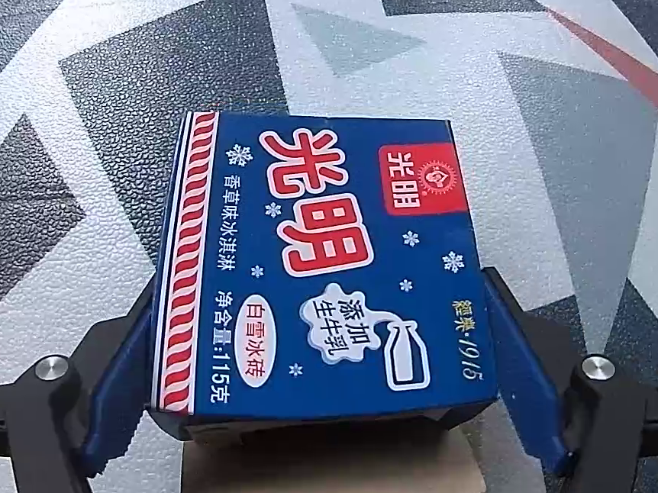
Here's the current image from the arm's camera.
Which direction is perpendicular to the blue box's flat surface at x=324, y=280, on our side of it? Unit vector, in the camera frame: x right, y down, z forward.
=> (0.13, -0.45, -0.88)
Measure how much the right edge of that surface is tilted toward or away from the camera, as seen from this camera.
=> 7 deg away
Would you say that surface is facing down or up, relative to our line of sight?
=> up
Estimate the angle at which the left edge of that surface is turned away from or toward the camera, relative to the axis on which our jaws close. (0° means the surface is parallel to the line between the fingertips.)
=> 6 deg toward
